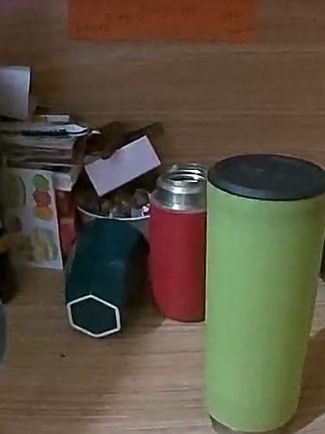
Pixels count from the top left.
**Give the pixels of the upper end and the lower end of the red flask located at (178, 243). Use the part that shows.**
(180, 163) and (176, 322)

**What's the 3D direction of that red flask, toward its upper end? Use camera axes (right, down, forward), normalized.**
(0.02, -0.92, -0.39)

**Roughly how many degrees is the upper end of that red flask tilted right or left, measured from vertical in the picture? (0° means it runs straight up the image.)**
1° right.

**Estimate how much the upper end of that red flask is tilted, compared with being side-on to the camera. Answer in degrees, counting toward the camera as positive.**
26

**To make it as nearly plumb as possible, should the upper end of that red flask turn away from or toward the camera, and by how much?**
Turn it 2° toward the camera.

